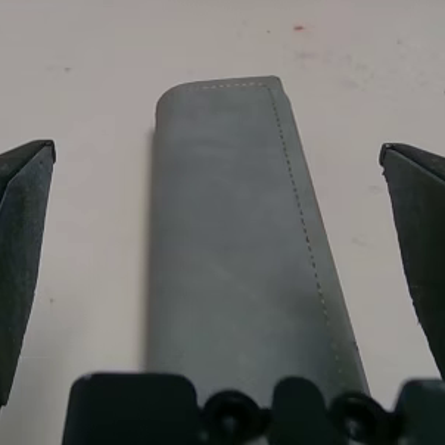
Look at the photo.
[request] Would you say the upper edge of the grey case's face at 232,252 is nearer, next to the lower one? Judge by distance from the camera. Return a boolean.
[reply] false
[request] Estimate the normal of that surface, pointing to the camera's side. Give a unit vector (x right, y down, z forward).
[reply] [-0.03, -0.63, -0.78]
